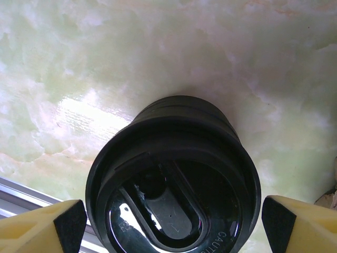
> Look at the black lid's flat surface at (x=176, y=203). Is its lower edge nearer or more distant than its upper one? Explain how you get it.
Normal (right, down, forward): x=0.03, y=0.28, z=-0.96
Result: More distant.
